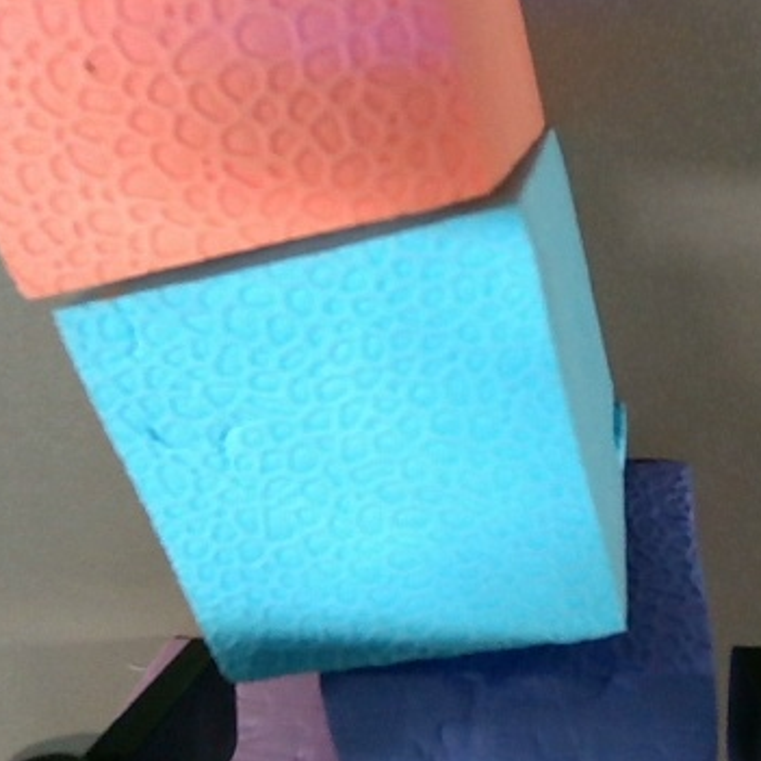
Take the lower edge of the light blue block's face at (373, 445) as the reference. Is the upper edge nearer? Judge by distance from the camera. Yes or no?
Yes.

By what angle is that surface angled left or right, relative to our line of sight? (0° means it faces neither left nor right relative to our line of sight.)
Left by 17 degrees.

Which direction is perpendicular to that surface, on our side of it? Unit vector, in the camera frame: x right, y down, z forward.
x=-0.25, y=0.39, z=-0.88

